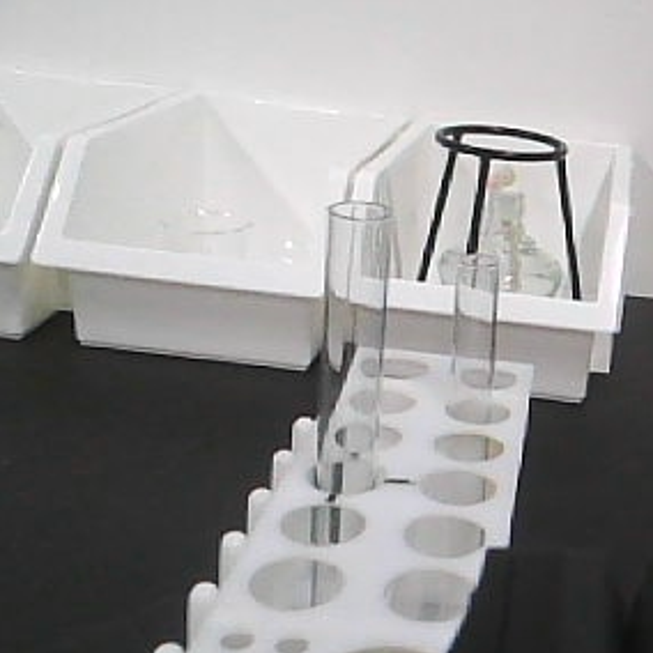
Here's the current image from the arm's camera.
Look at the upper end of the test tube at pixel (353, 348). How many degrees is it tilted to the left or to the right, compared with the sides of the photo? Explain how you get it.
Ends: upper (366, 202); lower (340, 495)
Result: 5 degrees to the right
